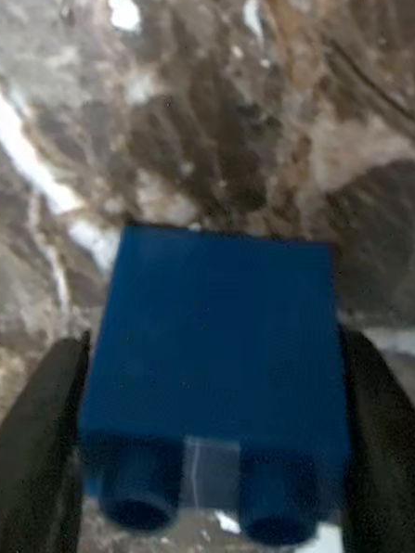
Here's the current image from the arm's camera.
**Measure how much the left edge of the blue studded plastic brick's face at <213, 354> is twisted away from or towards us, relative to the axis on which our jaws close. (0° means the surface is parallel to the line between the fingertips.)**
2° towards

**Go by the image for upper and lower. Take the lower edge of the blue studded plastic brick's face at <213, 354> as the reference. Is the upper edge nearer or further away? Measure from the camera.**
further away

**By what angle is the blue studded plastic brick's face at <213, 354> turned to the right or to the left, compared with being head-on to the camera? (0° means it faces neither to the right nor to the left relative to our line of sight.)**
3° right

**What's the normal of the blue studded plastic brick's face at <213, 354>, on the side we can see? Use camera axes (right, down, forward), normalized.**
[0.04, -0.55, -0.83]

